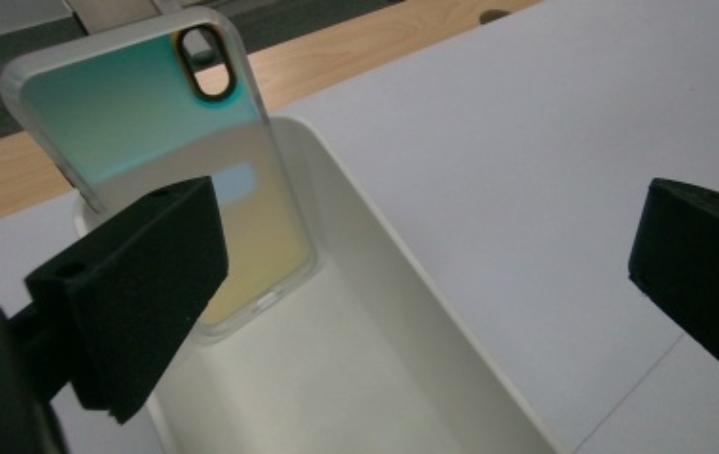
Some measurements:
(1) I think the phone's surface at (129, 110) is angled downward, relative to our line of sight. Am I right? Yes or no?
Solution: yes
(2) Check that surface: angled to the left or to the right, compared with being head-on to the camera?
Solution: to the right
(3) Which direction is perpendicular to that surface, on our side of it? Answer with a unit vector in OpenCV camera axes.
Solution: [0.63, 0.56, -0.53]
